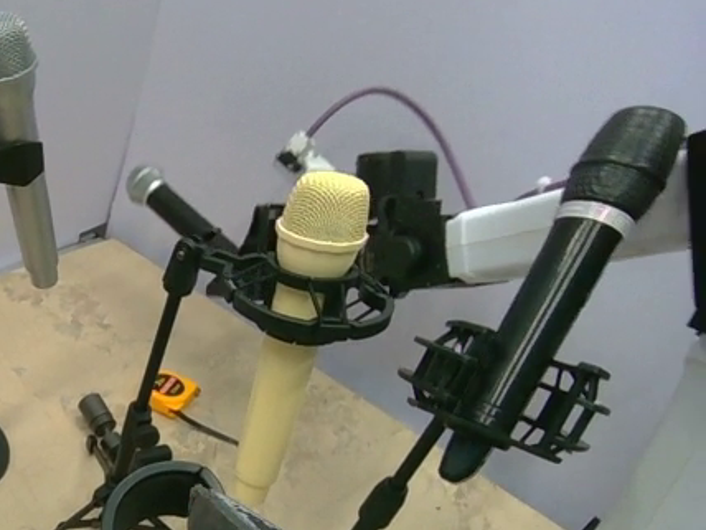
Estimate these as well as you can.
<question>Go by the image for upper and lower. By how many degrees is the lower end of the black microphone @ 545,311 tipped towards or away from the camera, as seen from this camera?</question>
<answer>towards the camera by 16 degrees</answer>
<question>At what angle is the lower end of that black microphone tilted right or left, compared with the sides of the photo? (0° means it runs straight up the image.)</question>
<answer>left by 29 degrees</answer>
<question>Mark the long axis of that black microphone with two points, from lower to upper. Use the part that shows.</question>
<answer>452,482 and 658,108</answer>
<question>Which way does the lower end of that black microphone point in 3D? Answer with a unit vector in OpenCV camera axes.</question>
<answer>x=-0.40, y=0.89, z=-0.23</answer>
